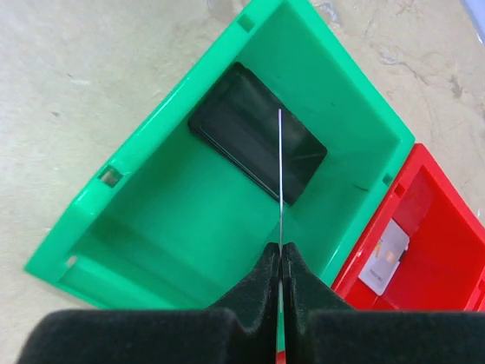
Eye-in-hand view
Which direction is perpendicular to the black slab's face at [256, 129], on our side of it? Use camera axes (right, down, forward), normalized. x=0.36, y=0.00, z=-0.93
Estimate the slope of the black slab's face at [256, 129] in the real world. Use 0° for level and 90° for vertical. 2°
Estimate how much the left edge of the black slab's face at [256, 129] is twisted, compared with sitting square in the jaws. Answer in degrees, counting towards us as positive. 28
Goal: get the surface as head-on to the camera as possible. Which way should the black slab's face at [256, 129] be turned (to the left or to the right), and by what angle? turn it left by 24°
